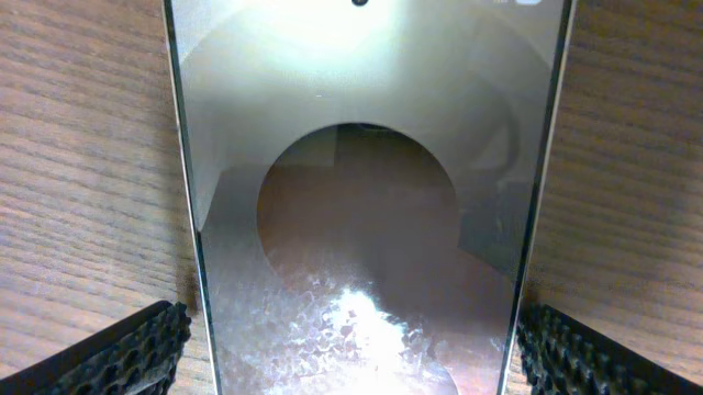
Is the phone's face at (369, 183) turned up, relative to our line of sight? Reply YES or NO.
NO
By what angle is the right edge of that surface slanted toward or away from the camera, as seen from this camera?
1° toward the camera.
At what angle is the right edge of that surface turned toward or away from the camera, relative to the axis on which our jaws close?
3° toward the camera.
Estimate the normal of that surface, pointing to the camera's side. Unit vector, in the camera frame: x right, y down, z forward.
(-0.06, 0.30, -0.95)
